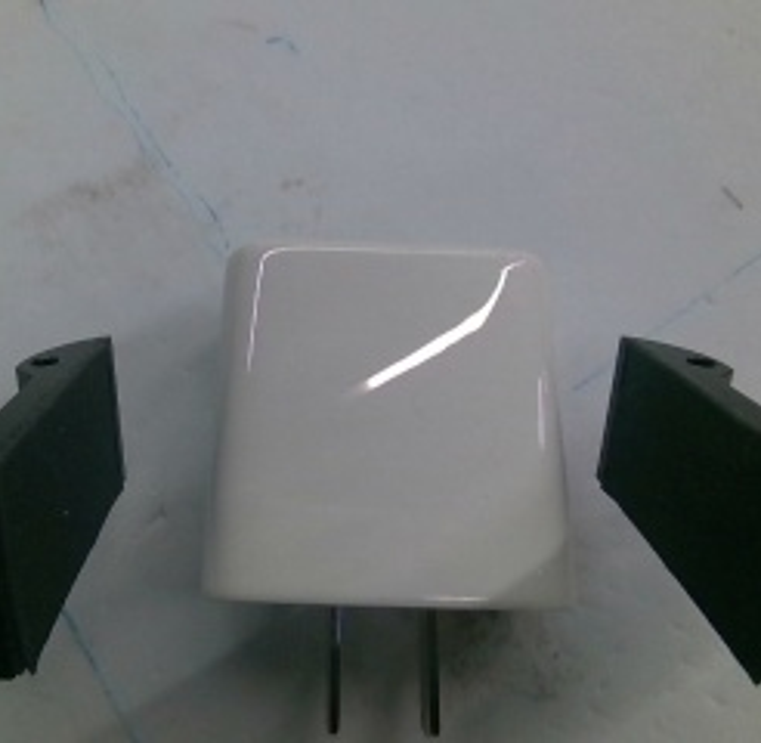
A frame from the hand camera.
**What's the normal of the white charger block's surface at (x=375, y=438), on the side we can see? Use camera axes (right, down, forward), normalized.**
[0.15, -0.31, -0.94]

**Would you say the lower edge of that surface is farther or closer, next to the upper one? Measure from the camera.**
Closer

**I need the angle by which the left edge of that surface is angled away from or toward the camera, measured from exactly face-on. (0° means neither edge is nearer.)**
Toward the camera by 9 degrees

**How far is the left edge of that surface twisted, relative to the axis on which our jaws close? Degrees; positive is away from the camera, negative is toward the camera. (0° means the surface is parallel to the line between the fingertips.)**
-2

